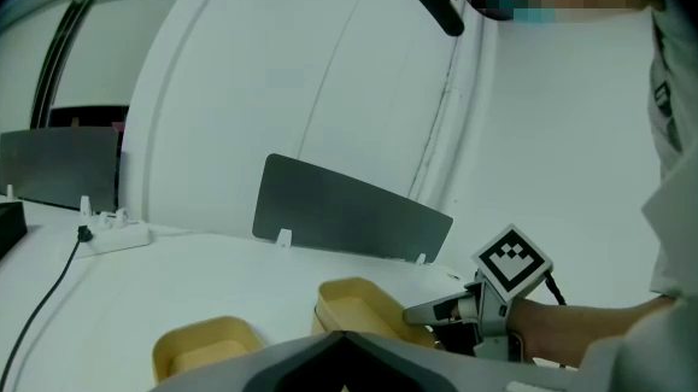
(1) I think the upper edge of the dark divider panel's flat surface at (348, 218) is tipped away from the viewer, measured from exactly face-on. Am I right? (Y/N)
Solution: N
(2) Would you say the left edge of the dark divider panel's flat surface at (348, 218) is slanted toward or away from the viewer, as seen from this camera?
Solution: toward
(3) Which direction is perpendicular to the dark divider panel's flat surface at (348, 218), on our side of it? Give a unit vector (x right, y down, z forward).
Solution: (0.38, 0.21, -0.90)
